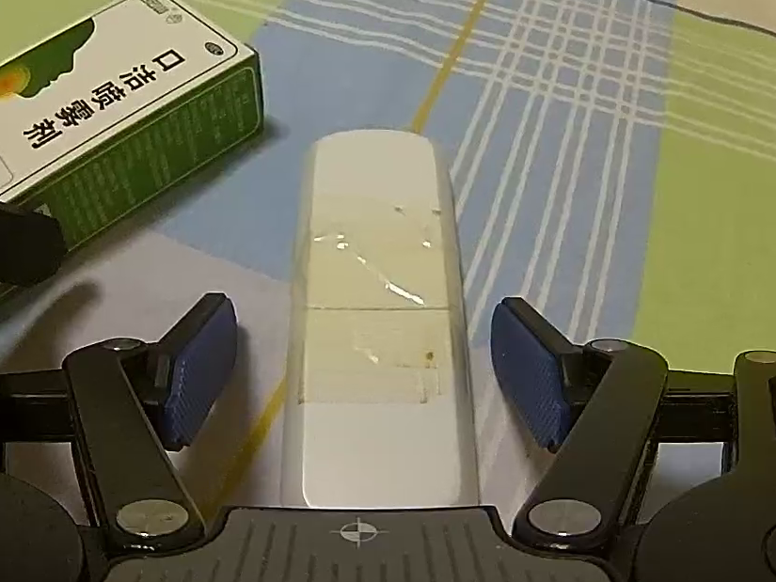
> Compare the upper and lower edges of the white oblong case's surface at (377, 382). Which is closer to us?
Lower
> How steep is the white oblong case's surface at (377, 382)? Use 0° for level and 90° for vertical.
0 degrees
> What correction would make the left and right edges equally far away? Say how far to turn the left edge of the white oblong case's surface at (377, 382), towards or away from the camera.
Turn it 1 degree away from the camera
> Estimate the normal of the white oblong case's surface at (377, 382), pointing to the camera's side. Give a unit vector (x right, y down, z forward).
x=0.03, y=-0.51, z=-0.86
